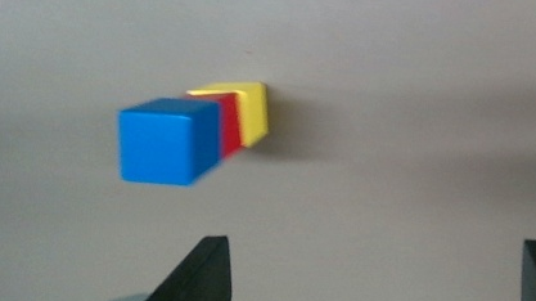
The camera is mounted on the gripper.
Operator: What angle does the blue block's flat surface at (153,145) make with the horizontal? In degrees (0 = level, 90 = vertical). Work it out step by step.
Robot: Normal (right, down, forward): (-0.35, 0.27, -0.90)
Up: (-0.32, 0.28, -0.90)
Result: 2°
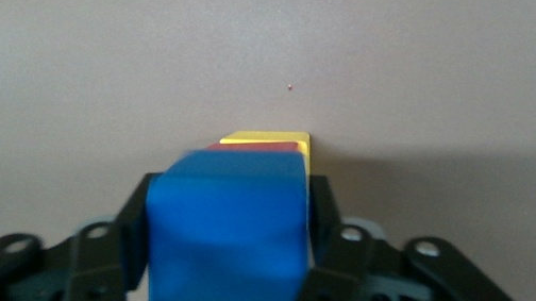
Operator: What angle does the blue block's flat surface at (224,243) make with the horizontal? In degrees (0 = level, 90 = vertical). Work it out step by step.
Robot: Normal (right, down, forward): (-0.06, 0.12, -0.99)
Up: (-0.13, 0.14, -0.98)
Result: 4°
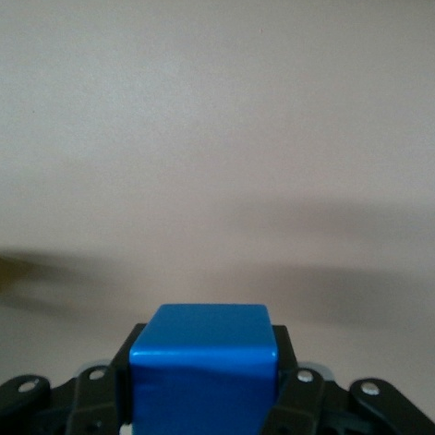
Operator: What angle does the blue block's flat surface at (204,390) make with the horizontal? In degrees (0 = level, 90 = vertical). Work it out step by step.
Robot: Normal (right, down, forward): (-0.08, 0.03, -1.00)
Up: (-0.12, 0.18, -0.98)
Result: 9°
